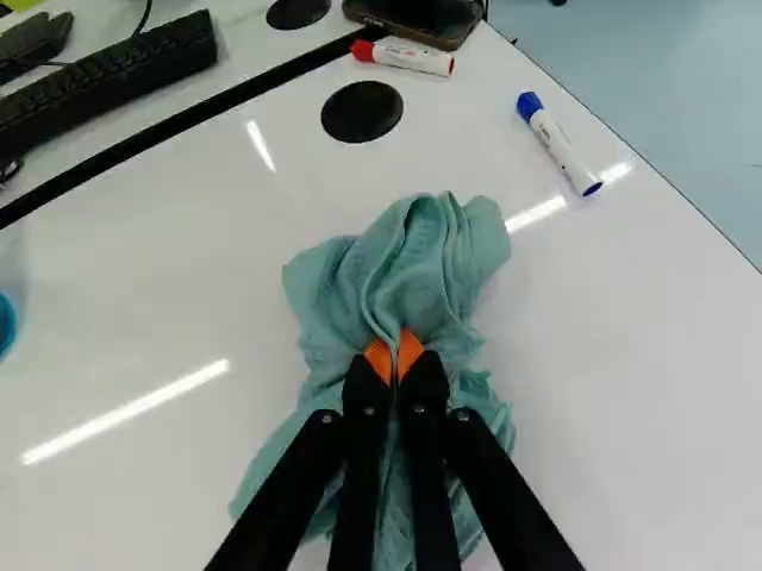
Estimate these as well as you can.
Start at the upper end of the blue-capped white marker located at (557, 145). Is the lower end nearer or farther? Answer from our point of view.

Nearer

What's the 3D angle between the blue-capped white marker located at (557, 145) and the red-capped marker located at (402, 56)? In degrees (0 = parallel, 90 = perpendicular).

48 degrees

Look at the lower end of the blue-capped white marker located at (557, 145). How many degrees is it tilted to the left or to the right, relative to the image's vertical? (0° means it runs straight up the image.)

36 degrees to the right

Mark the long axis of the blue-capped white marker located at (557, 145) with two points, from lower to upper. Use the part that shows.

(592, 194) and (521, 95)

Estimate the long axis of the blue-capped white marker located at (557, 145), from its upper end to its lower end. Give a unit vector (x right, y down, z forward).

[0.31, 0.88, -0.36]

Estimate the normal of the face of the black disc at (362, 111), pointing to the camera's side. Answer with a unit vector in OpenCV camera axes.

[-0.14, -0.36, -0.92]

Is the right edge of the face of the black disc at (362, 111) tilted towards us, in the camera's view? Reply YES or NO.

YES

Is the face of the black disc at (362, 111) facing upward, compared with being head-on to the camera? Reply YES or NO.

YES

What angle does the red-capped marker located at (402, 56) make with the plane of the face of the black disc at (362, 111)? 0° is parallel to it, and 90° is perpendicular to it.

0 degrees

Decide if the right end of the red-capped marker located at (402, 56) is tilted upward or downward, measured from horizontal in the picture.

Downward

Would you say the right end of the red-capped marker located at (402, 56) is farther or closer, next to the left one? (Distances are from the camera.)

Closer

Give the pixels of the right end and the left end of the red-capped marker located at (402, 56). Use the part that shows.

(453, 65) and (350, 48)

